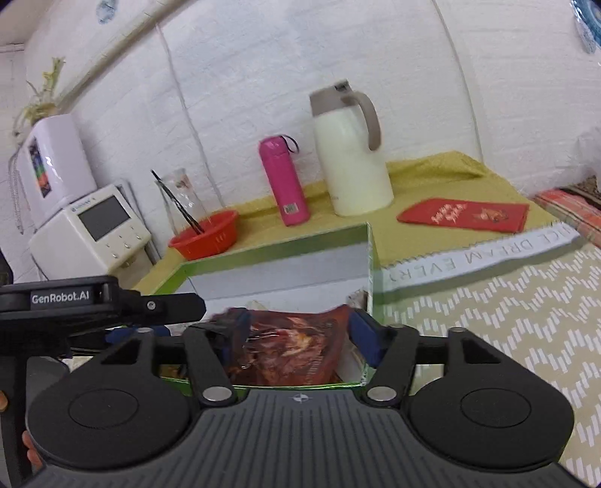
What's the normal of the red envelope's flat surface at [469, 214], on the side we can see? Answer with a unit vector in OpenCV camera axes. [-0.33, -0.87, -0.36]
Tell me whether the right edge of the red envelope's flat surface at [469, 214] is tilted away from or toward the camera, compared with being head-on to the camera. toward
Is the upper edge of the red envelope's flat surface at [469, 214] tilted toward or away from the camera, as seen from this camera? away
